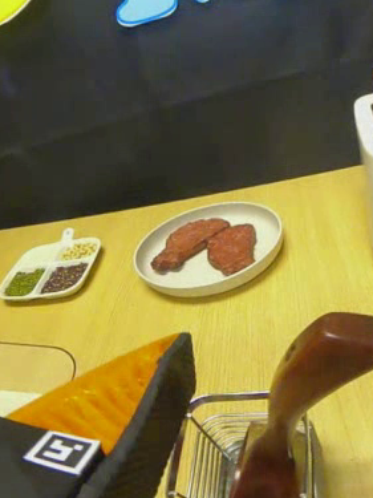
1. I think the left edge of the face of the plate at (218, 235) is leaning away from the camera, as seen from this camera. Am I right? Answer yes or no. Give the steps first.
Normal (right, down, forward): x=-0.35, y=-0.76, z=-0.54
Result: yes
